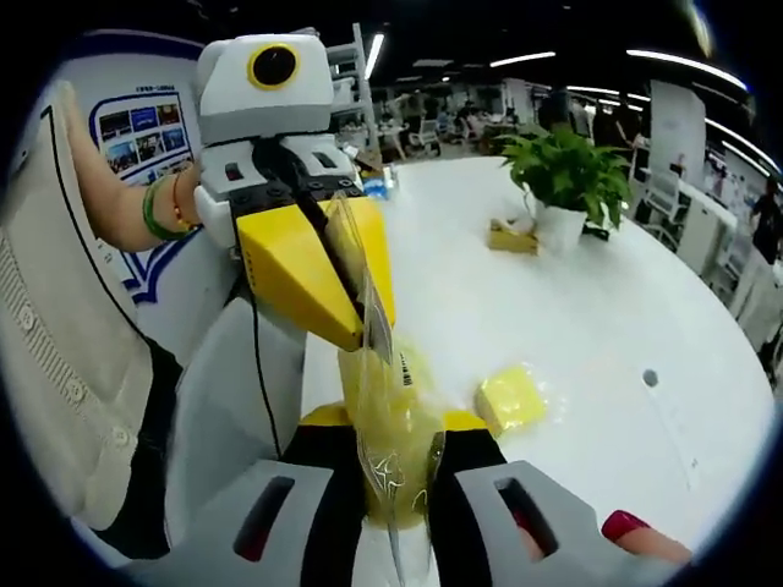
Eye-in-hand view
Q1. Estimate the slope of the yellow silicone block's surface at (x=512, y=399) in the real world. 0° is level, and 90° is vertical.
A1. 1 deg.

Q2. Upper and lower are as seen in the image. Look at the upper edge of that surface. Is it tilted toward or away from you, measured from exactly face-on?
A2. Away.

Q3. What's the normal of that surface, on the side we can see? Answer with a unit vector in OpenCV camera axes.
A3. x=-0.12, y=-0.77, z=-0.62

